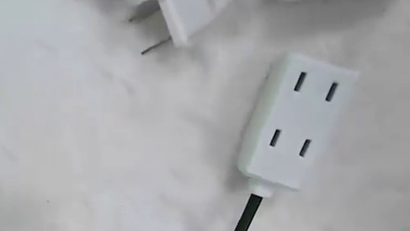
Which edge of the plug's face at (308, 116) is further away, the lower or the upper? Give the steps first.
Normal (right, down, forward): [0.01, 0.16, -0.99]
Result: The lower edge
